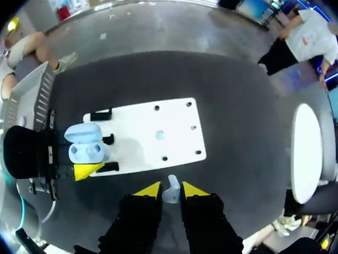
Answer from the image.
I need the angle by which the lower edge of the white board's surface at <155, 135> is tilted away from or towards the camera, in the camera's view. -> 8° towards
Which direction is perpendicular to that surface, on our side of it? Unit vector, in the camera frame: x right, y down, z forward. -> (0.08, -0.21, -0.97)
